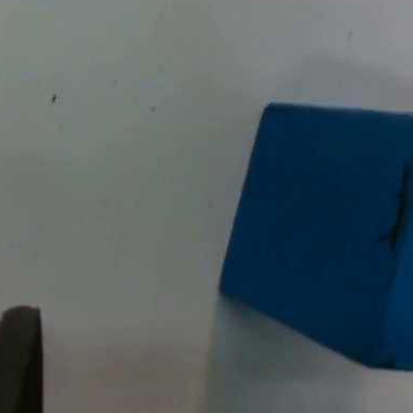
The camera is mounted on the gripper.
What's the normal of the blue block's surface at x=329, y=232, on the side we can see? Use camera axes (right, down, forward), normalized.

[-0.83, -0.18, -0.52]

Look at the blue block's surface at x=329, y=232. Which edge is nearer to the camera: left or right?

Right.

